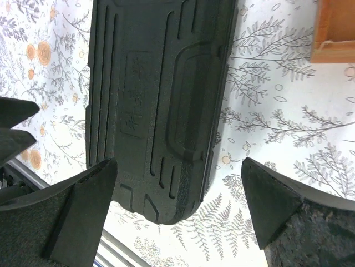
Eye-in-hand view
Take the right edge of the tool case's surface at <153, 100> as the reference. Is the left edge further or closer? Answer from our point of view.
further
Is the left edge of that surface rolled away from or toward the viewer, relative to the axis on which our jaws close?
away
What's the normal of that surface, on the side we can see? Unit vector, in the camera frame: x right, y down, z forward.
(-0.47, 0.11, -0.87)
